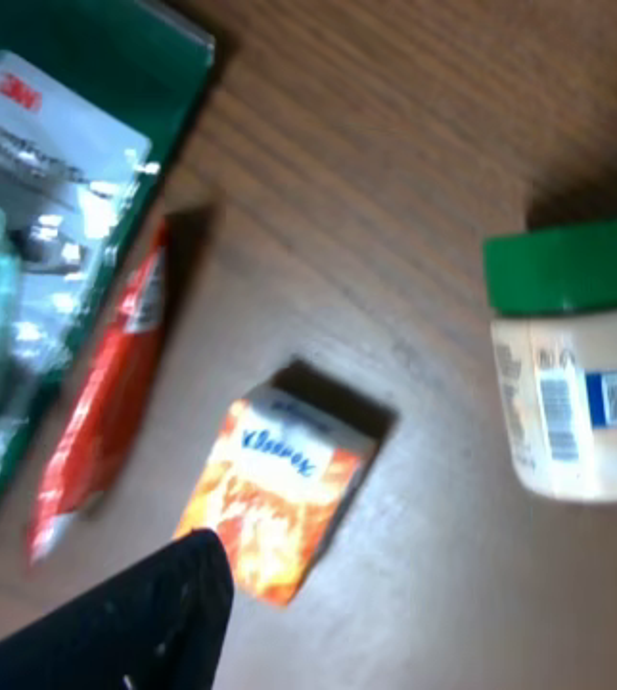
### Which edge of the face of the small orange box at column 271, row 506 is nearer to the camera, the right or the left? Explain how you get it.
Normal (right, down, forward): [-0.33, 0.26, -0.91]
Result: Right.

